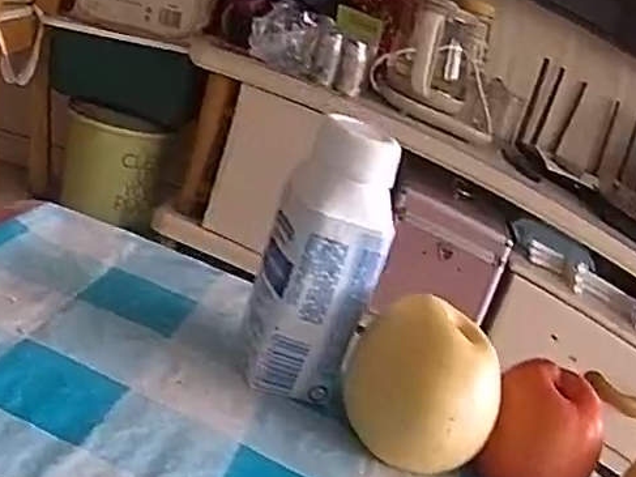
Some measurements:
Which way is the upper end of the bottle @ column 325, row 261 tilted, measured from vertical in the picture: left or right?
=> right
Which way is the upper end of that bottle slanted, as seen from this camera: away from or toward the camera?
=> toward the camera
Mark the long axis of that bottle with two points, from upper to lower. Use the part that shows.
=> column 361, row 120 and column 279, row 399
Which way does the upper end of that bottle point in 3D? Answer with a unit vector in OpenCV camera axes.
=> [0.31, -0.92, -0.25]
